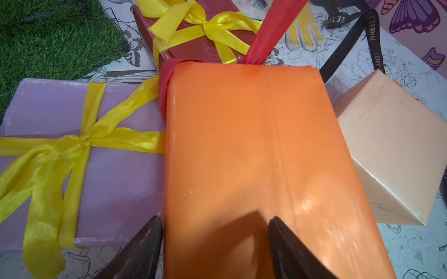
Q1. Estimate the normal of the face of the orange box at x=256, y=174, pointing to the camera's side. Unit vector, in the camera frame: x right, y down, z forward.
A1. (0.19, -0.35, -0.92)

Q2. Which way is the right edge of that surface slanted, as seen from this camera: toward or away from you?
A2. away

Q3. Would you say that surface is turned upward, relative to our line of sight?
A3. yep

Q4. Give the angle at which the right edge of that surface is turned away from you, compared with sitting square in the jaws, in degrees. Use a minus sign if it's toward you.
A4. 9

